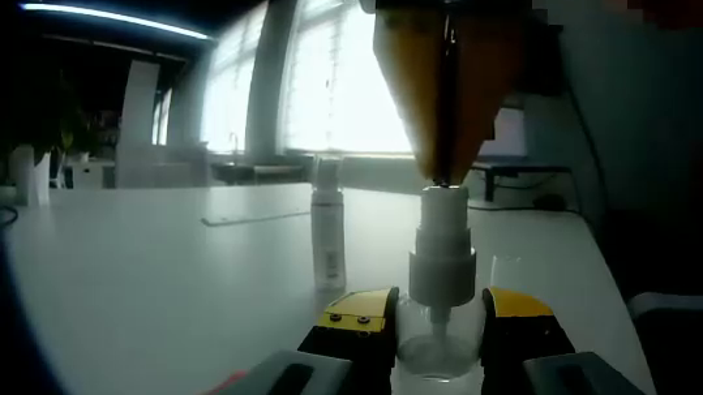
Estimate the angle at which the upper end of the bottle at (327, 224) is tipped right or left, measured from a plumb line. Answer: 0°
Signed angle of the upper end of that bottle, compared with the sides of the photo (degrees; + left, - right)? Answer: 2
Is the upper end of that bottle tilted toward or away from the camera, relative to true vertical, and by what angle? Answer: away from the camera by 3°
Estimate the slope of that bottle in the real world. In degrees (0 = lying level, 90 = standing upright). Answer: 87°
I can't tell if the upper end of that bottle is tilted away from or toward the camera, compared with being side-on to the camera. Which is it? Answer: toward the camera
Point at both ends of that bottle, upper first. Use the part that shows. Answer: (327, 157) and (331, 291)
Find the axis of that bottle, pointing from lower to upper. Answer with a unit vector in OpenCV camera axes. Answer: [0.00, -1.00, -0.07]
